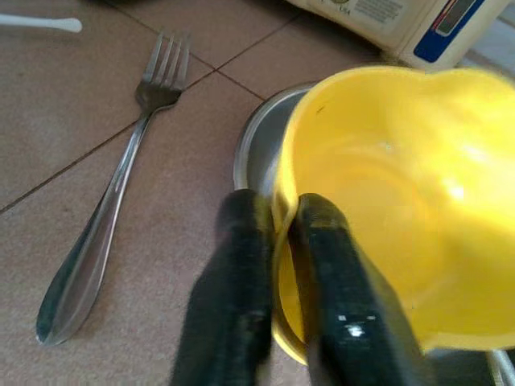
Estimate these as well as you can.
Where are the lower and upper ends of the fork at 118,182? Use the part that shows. 51,345 and 179,38
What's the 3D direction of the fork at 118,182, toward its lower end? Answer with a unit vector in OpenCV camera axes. (-0.08, 0.81, -0.58)
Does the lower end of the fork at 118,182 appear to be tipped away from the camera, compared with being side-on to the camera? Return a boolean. false
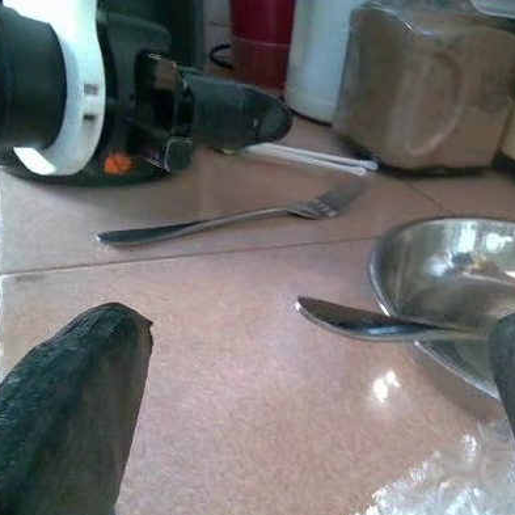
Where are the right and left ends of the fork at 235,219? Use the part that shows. 367,197 and 99,243
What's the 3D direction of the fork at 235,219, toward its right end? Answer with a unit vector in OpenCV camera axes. (0.86, -0.19, 0.48)
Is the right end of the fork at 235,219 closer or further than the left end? further
